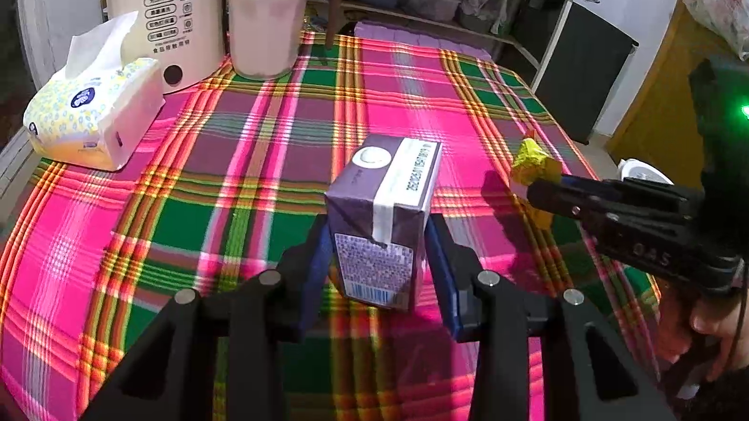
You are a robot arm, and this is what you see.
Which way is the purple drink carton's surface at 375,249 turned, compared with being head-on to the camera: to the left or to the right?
To the left
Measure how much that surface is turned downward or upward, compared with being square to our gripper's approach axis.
Downward by 13 deg
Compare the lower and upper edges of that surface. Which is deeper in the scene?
The lower edge
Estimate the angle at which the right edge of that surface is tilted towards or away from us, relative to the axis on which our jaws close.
Towards us by 16 deg
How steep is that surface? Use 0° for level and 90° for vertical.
81 deg
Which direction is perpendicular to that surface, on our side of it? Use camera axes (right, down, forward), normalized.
x=-0.27, y=0.63, z=-0.73
